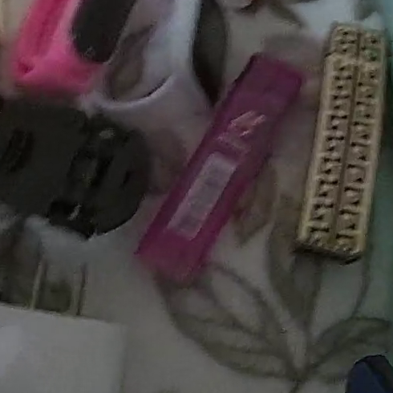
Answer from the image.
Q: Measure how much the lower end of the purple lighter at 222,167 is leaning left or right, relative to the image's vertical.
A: 29° left
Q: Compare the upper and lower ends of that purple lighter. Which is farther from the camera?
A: Upper
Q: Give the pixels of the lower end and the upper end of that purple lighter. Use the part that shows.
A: 161,274 and 281,60
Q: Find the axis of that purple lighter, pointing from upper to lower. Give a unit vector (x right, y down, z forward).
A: [-0.48, 0.84, -0.23]
